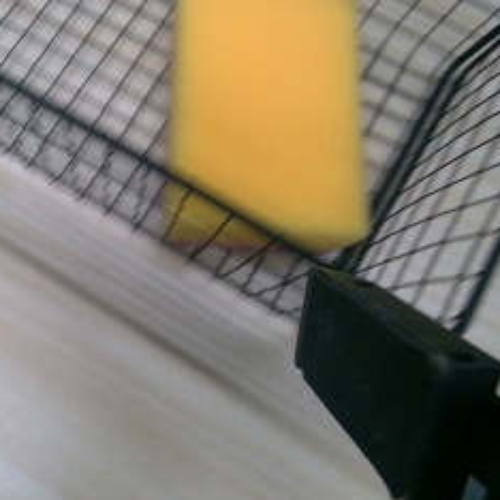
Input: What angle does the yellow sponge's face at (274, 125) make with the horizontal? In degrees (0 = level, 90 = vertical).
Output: 1°
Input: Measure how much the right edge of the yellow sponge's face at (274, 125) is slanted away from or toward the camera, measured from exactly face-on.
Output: 20° away
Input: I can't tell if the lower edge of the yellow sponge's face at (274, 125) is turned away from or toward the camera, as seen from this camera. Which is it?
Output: Toward
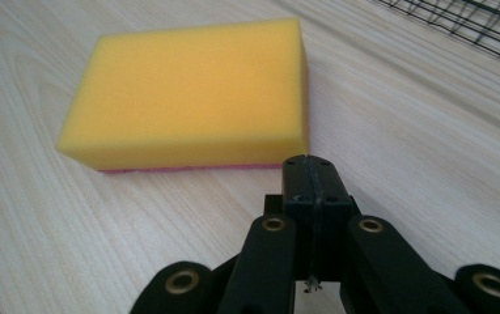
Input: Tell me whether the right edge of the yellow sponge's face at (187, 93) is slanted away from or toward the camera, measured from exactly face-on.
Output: Toward
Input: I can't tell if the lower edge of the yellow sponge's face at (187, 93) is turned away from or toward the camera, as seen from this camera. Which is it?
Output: Toward
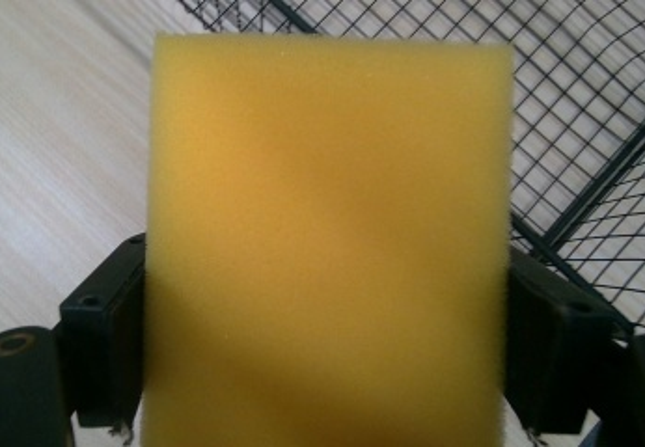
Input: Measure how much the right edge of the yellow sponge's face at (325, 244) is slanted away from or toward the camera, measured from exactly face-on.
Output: 7° away
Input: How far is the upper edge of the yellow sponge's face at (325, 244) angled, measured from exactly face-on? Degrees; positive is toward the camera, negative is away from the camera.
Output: 5
